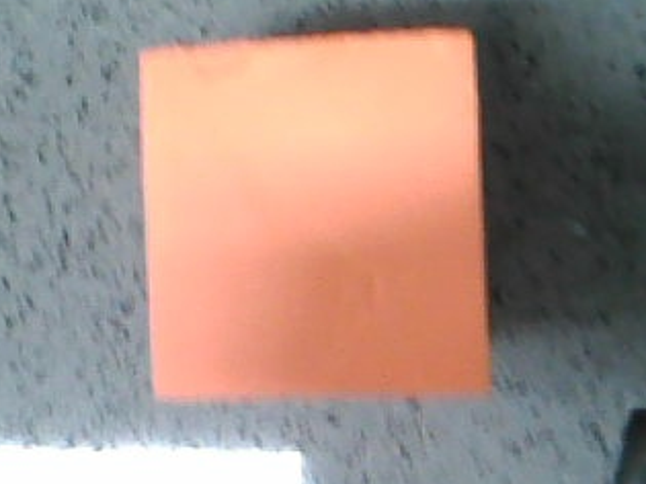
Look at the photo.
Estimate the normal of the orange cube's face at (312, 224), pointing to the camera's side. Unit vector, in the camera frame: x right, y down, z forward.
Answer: [-0.07, 0.00, -1.00]
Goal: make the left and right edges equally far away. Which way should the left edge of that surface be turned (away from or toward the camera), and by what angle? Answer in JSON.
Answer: {"turn": "toward", "degrees": 5}
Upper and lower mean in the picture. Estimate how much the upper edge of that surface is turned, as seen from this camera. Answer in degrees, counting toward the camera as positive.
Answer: -1
